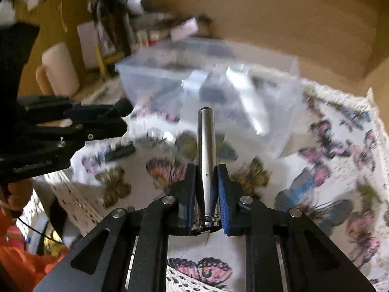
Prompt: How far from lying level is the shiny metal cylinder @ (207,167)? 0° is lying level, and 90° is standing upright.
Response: 4 deg

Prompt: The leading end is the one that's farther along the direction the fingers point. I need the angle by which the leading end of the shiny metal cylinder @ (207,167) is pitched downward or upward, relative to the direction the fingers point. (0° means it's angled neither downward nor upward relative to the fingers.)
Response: Upward by 36 deg

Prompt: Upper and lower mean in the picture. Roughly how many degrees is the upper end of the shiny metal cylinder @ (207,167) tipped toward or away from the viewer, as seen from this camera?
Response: Away from the viewer by 30 deg

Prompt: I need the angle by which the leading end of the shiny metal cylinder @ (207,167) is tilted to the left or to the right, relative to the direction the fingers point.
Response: 0 deg

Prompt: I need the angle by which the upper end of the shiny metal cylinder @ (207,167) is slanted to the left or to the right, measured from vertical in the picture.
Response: To the left by 1 deg

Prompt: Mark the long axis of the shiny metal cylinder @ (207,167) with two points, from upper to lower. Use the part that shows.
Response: (206,107) and (207,227)

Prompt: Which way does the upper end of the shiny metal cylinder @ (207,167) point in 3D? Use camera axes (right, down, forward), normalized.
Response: [0.04, -0.83, 0.55]

